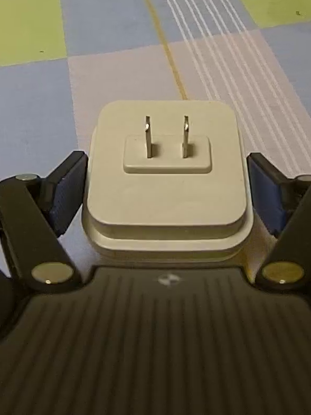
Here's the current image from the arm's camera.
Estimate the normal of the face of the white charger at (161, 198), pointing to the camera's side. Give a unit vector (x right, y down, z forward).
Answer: (-0.04, -0.41, -0.91)
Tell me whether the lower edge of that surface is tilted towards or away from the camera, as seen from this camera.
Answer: Towards the camera.
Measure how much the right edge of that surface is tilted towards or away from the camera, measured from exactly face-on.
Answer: Towards the camera by 2°.
